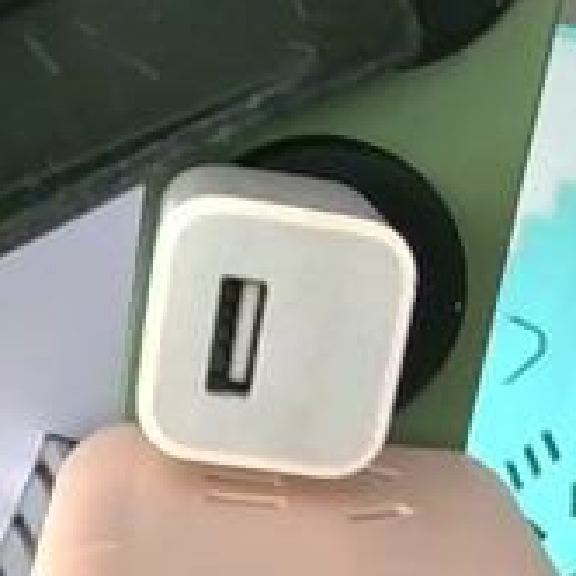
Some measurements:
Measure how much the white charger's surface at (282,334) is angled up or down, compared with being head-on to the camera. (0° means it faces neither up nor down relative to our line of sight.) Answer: Down by 12 degrees.
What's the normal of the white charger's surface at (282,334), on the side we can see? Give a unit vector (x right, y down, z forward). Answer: [-0.01, 0.18, -0.98]
